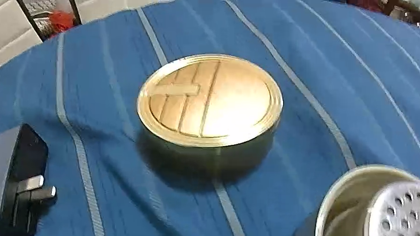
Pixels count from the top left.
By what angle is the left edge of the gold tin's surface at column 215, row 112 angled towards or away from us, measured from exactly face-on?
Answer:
Away by 1 deg
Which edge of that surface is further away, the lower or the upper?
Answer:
Upper
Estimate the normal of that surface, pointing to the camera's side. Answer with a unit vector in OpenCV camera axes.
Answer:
x=-0.03, y=-0.65, z=-0.76
